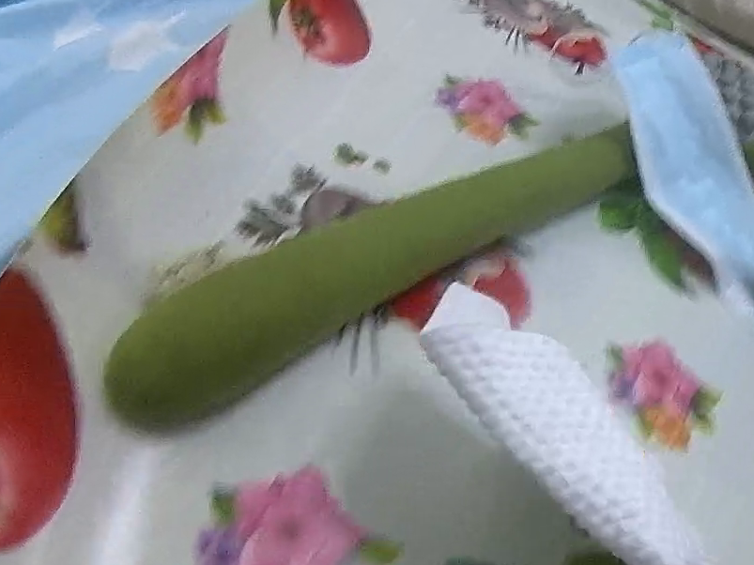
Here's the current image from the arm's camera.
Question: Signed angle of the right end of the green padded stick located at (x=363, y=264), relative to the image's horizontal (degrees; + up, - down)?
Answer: 27

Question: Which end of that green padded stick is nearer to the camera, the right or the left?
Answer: The left end

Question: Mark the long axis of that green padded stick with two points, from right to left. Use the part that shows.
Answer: (x=634, y=146) and (x=112, y=411)

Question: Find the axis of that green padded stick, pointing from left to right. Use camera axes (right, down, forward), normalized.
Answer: [0.73, -0.37, 0.58]

